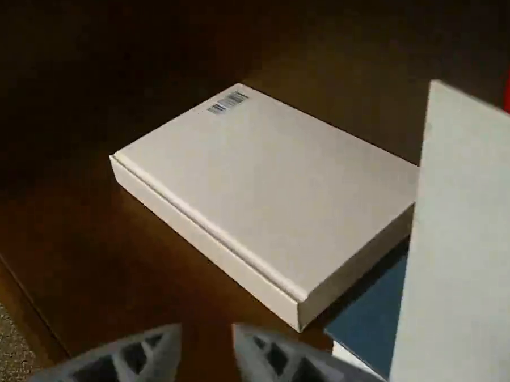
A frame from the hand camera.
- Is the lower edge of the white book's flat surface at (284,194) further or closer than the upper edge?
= closer
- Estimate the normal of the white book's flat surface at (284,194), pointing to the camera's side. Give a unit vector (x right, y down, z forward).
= (-0.11, -0.74, -0.66)
